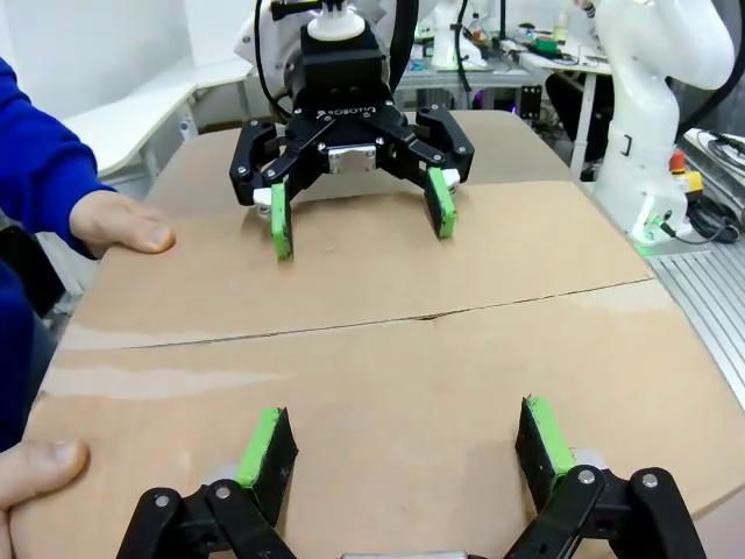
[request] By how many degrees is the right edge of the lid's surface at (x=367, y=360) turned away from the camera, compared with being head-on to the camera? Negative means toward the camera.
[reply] -7
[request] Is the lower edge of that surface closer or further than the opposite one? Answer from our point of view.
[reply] closer
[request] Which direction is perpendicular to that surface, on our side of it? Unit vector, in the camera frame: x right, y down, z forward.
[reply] x=-0.08, y=-0.79, z=-0.61
